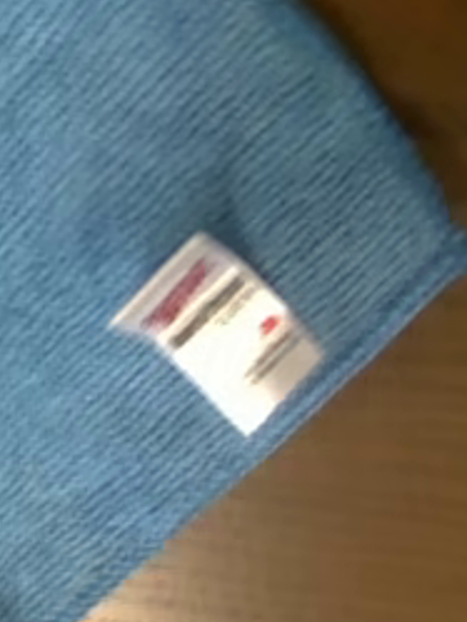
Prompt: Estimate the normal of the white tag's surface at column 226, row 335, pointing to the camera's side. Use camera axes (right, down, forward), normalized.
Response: x=-0.04, y=0.22, z=-0.97

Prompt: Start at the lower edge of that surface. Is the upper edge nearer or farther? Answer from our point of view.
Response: nearer

